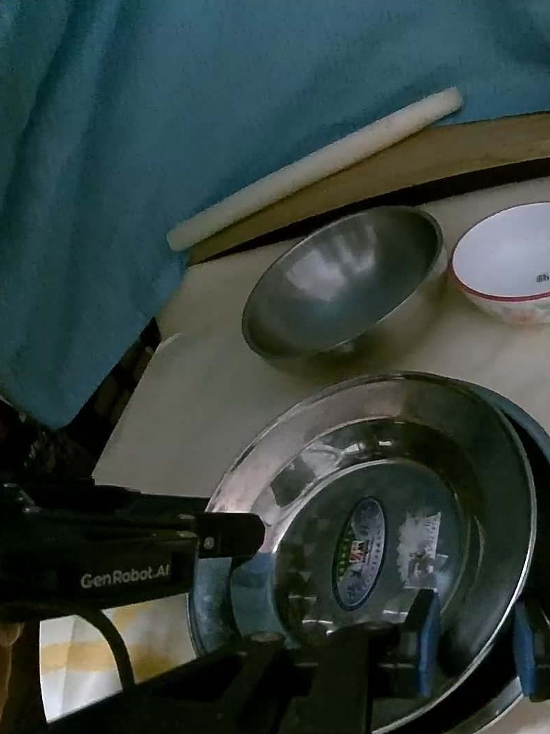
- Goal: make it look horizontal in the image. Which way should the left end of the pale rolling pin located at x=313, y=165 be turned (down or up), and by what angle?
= turn it up by 26 deg
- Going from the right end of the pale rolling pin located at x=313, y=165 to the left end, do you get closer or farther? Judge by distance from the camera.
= farther
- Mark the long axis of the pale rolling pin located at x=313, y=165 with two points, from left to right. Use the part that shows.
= x=171, y=249 and x=464, y=103
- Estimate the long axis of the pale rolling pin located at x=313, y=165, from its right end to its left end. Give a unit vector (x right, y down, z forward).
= x=-0.82, y=0.39, z=0.42
